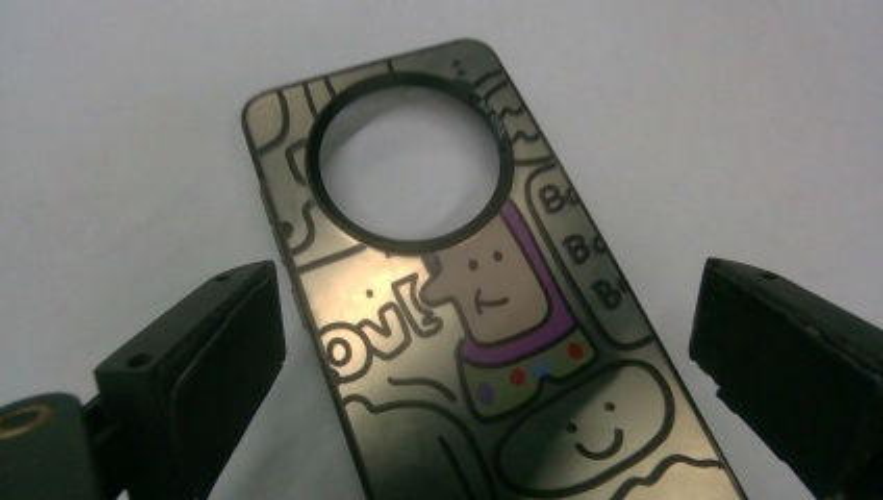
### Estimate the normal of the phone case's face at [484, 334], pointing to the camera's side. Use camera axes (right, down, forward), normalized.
x=0.08, y=-0.35, z=-0.93

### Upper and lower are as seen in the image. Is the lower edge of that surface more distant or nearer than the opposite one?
nearer

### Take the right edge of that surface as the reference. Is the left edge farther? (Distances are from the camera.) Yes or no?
no

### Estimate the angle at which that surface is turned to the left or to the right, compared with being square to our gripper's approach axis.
6 deg right

